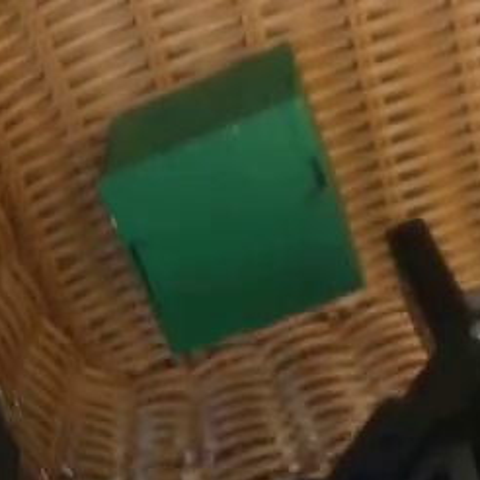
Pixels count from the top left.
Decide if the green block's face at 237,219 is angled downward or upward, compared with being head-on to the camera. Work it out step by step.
Normal (right, down, forward): [0.02, 0.40, -0.92]
Result: Downward
